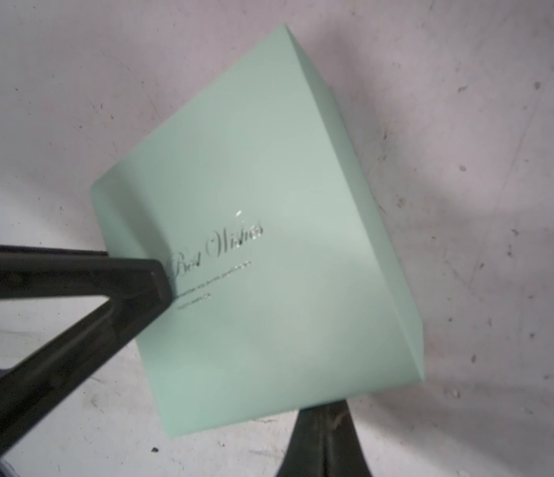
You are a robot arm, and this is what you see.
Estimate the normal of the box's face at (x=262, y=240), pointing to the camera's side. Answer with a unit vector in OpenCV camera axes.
x=-0.51, y=0.00, z=-0.86
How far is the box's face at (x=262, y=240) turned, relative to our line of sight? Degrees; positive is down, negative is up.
1
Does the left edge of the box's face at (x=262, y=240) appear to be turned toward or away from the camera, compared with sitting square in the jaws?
away
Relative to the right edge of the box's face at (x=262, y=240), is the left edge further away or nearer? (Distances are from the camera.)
further away
